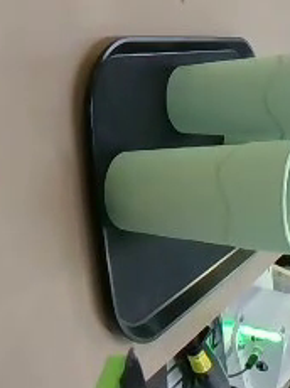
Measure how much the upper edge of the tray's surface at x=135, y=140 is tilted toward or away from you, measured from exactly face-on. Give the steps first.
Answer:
Normal (right, down, forward): (0.86, 0.07, -0.51)
Result: 4° toward
